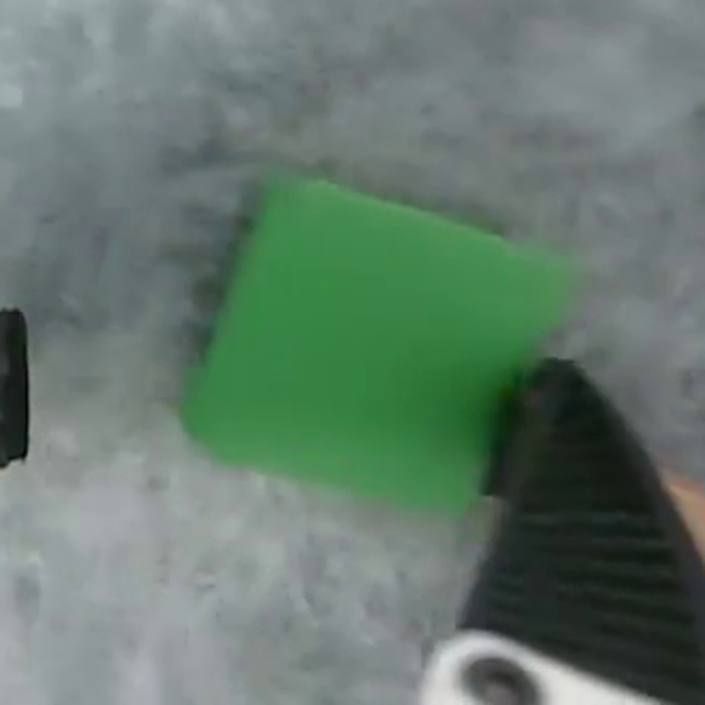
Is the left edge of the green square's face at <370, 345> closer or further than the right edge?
Closer
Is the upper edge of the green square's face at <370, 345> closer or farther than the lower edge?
Closer
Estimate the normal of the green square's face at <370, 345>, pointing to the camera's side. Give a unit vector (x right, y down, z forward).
x=0.22, y=0.31, z=-0.92
